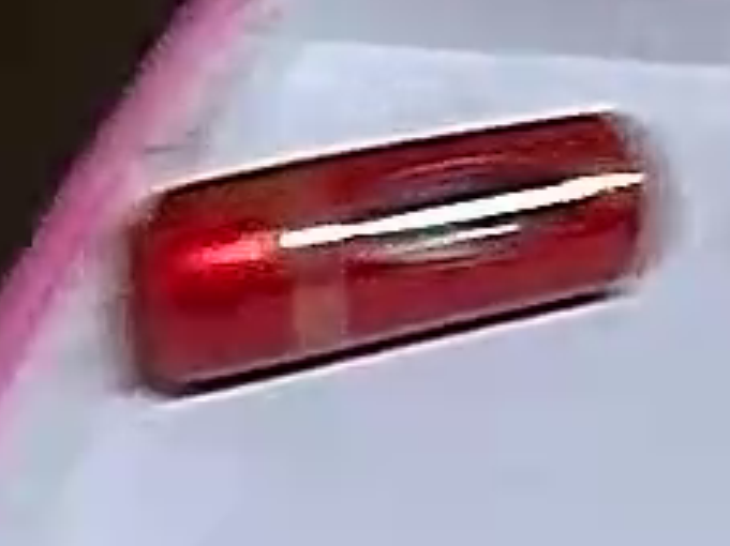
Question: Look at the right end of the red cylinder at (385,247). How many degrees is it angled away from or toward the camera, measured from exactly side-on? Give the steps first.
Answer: Ends: right (659,193); left (114,310)
Axis, left to right (right, down, forward): (0.96, -0.19, 0.19)
Result: away by 12°

